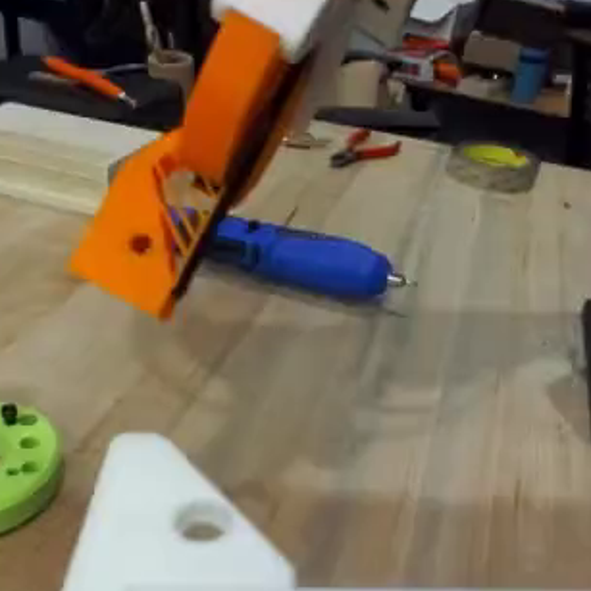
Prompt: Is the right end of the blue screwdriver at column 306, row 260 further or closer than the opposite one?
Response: Closer.

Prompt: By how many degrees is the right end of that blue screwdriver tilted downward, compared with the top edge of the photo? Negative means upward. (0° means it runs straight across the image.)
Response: 13

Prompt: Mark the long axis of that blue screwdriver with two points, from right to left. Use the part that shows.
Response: column 401, row 283 and column 211, row 238

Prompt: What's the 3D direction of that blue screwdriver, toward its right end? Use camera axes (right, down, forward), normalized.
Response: x=0.93, y=0.23, z=-0.30

